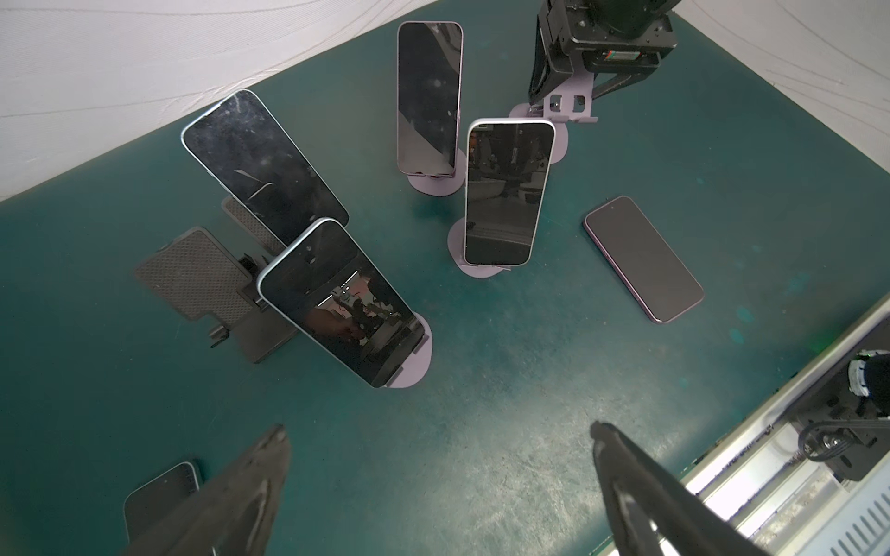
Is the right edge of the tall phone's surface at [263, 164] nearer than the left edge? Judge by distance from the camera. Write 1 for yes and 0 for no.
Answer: 0
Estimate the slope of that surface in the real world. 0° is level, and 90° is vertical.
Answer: 55 degrees
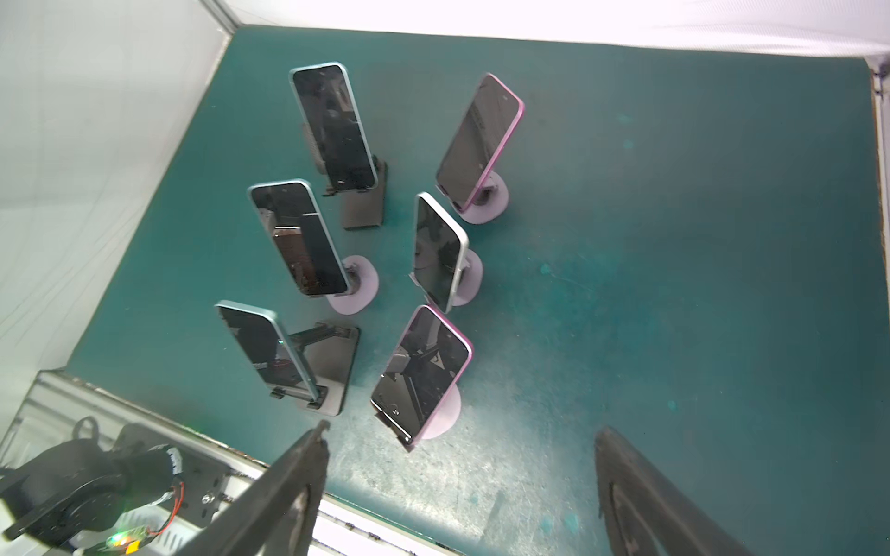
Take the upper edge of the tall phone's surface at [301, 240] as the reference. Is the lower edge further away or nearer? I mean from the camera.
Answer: further away
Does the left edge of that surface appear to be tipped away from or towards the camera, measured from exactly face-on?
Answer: away from the camera
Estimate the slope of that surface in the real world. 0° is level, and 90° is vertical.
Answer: 52 degrees
